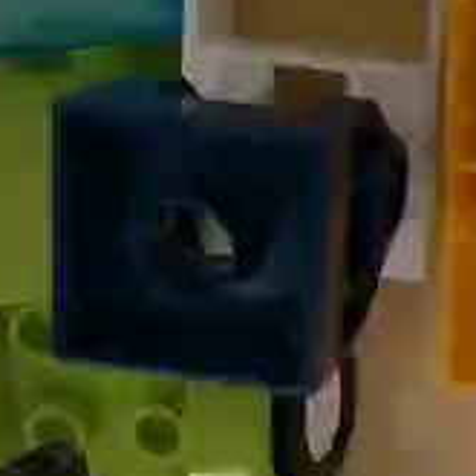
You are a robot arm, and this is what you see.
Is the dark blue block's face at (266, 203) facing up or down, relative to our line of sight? Down.
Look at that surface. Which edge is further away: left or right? The left edge.
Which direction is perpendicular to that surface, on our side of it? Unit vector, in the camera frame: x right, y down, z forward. x=-0.44, y=0.31, z=-0.84
